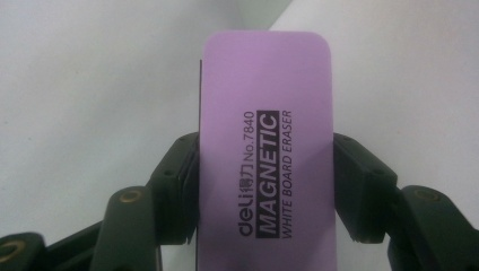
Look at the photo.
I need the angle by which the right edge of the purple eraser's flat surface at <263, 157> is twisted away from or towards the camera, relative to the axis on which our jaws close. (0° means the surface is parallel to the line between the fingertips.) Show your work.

Normal (right, down, forward): [0.03, -0.11, -0.99]
Line between the fingertips: [1.00, 0.00, 0.00]
Result: 2 degrees away

